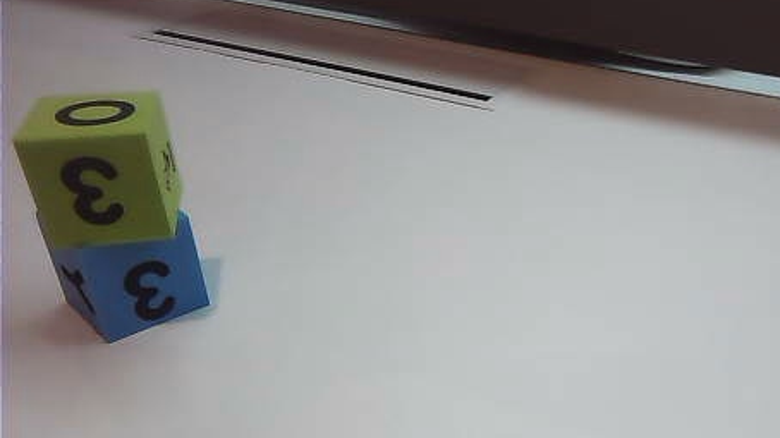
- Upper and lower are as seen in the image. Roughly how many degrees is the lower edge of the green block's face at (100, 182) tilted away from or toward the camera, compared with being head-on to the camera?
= away by 26 degrees
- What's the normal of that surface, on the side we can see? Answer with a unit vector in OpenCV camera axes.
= x=0.21, y=0.47, z=-0.86
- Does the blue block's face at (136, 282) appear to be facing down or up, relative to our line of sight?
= down
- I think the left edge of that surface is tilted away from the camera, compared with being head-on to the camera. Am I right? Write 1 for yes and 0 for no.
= 0
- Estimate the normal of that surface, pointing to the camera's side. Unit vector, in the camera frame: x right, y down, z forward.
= x=0.55, y=0.33, z=-0.77
